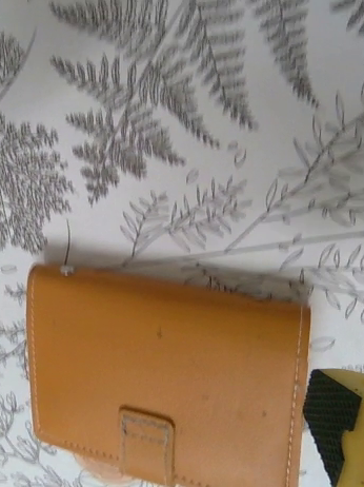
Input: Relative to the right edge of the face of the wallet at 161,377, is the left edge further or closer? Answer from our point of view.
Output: further
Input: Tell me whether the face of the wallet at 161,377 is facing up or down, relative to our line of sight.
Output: down
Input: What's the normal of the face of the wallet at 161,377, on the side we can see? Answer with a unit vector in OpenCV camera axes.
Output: x=-0.26, y=0.22, z=-0.94
